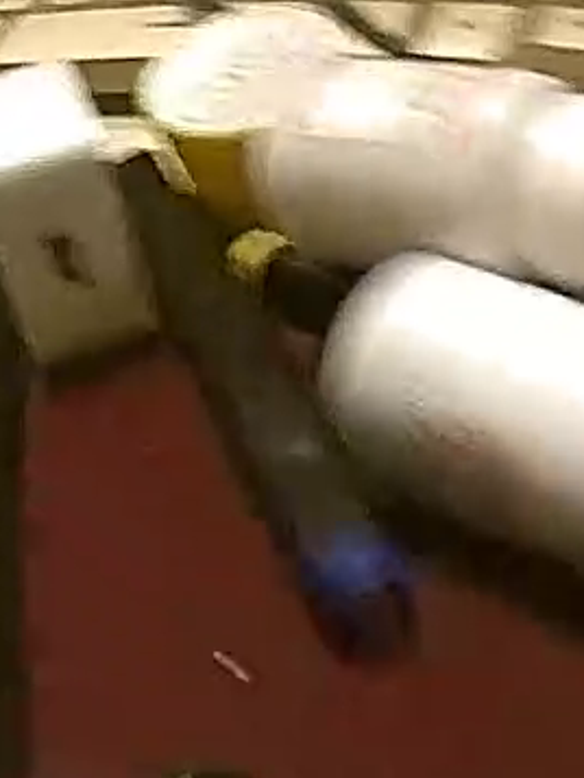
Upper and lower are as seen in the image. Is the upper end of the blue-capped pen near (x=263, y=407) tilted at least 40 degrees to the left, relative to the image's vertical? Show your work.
Ends: upper (x=133, y=161); lower (x=390, y=657)
Result: nope
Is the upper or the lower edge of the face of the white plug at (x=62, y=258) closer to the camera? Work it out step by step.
Normal (right, down, forward): x=0.18, y=0.48, z=-0.86
Result: upper
